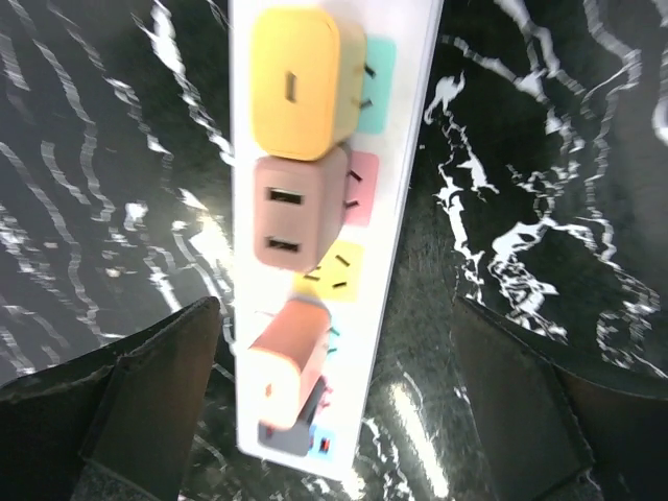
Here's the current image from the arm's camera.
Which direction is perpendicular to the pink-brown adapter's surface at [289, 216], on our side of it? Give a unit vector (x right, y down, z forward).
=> (-0.22, 0.42, -0.88)
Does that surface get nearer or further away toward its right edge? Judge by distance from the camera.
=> nearer
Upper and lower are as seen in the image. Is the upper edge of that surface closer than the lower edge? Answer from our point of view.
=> yes
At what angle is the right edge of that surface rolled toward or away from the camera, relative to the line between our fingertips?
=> toward the camera by 12°
